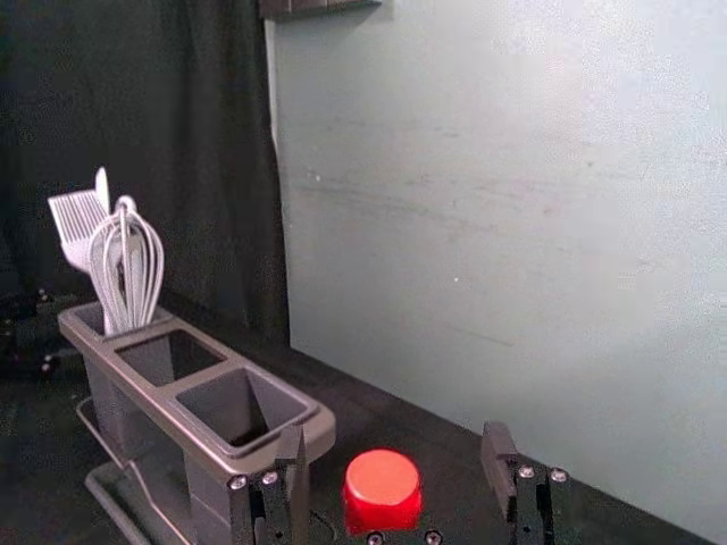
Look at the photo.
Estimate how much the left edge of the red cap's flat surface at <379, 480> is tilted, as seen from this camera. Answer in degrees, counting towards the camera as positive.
4
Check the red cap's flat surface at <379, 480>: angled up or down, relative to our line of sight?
Up
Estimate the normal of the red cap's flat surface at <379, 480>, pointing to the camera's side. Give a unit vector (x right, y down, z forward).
(0.04, -0.90, -0.44)
